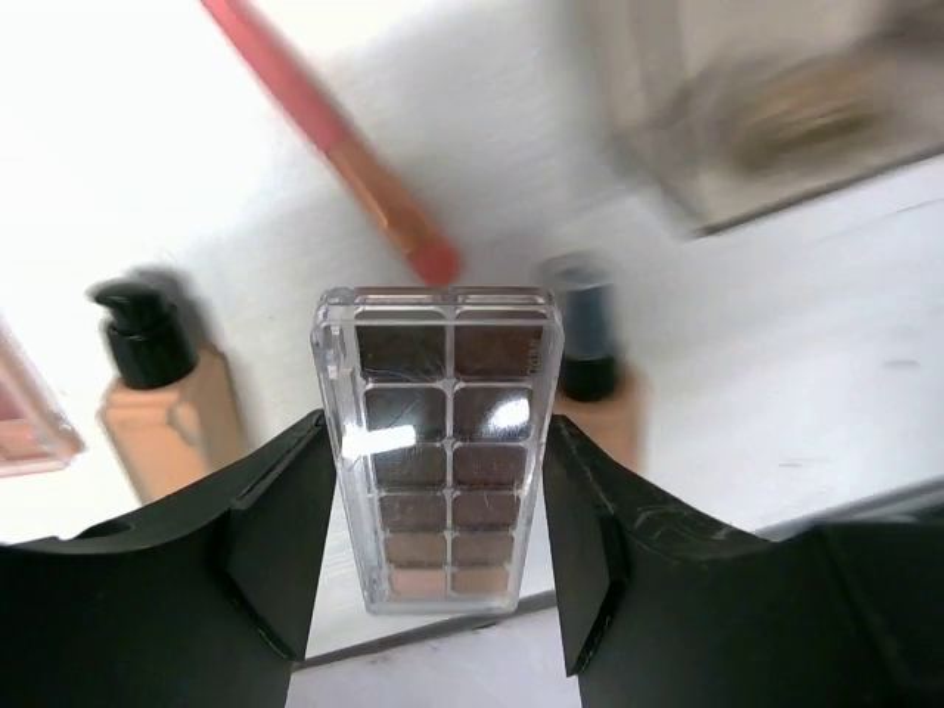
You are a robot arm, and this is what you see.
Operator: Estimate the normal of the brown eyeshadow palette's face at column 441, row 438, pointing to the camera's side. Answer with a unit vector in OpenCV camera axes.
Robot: [0.02, 0.60, -0.80]
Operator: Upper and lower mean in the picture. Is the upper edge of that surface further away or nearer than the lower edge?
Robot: nearer
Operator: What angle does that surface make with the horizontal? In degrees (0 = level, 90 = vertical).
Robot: 6°
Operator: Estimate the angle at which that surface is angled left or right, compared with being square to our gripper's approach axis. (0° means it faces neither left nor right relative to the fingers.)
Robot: 1° right
